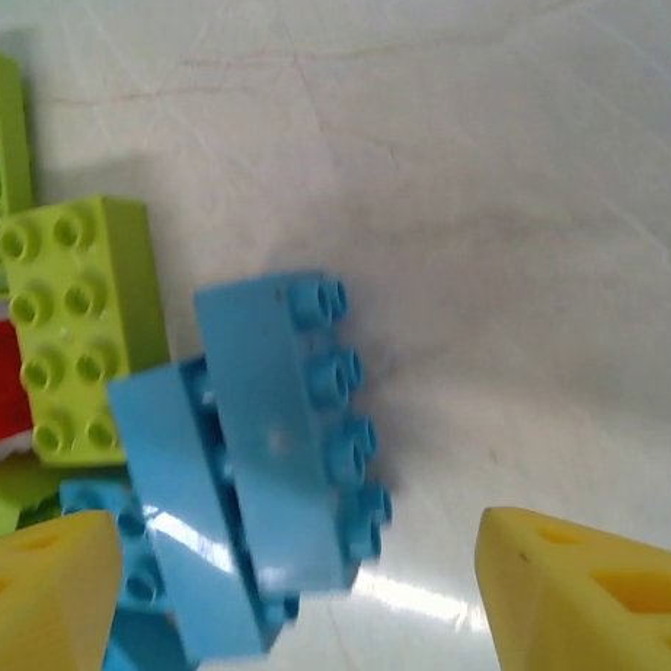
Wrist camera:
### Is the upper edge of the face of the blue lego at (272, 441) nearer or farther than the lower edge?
Nearer.

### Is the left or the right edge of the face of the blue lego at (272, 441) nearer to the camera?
Right.

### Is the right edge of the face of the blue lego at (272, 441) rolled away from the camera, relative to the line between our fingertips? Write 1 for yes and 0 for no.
0

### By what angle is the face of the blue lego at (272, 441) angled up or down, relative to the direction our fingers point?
Up by 20 deg.

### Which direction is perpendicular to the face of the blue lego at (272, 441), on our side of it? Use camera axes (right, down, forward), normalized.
x=-0.22, y=0.13, z=-0.97

